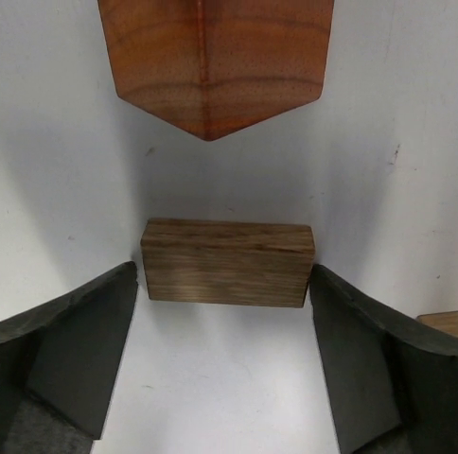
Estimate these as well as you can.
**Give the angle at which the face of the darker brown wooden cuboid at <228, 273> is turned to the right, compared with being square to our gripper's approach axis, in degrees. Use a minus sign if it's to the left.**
-2

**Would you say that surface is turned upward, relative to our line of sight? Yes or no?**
No.

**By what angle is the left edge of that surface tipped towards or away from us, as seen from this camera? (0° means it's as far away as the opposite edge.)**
4° away from us.

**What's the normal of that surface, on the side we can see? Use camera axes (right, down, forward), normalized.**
x=-0.06, y=0.60, z=-0.80

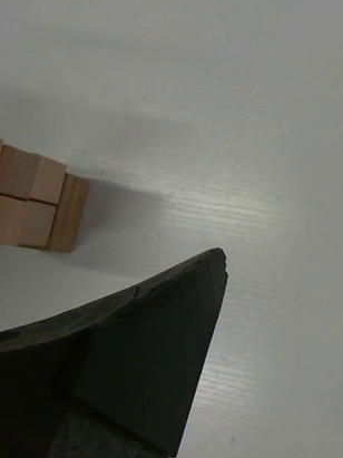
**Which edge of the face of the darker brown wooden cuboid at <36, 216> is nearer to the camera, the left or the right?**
The left edge.

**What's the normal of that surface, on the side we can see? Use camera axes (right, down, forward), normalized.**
x=0.91, y=0.15, z=-0.38

